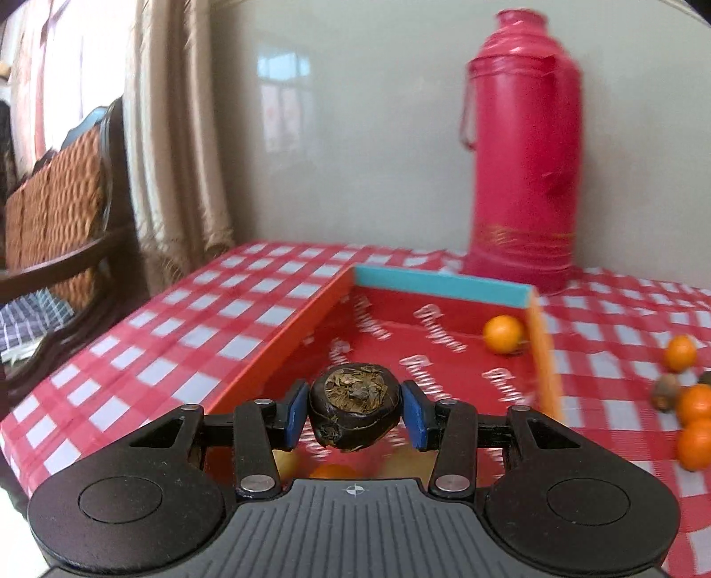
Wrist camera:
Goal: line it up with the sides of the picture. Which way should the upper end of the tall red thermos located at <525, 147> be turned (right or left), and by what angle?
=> turn it 3 degrees right
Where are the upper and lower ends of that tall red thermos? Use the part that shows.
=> <506, 7> and <520, 290>
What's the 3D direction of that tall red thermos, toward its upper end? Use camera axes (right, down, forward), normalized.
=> (-0.11, -0.91, -0.40)
